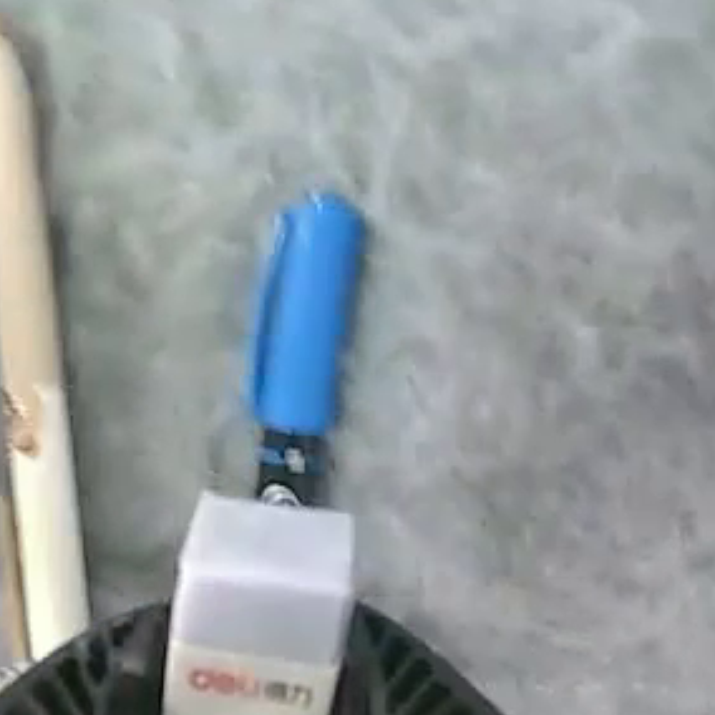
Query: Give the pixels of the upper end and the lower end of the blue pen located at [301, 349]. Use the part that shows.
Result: [321, 191] and [281, 503]
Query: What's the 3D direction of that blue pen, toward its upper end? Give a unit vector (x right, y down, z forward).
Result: x=0.13, y=-0.99, z=0.04
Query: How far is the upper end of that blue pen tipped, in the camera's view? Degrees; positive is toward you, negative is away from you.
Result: -2
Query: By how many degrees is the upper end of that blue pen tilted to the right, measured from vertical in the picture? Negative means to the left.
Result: 7
